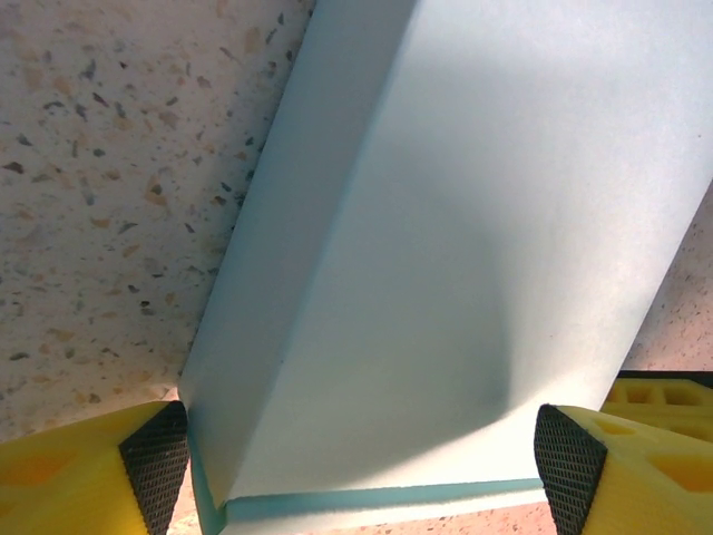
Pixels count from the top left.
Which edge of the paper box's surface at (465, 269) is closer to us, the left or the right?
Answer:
the left edge
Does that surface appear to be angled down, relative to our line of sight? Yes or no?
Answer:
yes
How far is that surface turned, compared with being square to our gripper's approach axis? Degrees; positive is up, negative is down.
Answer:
6
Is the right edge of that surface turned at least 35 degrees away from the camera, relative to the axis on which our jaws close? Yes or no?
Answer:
no
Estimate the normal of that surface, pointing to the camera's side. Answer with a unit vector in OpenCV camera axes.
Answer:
x=0.41, y=0.32, z=-0.85
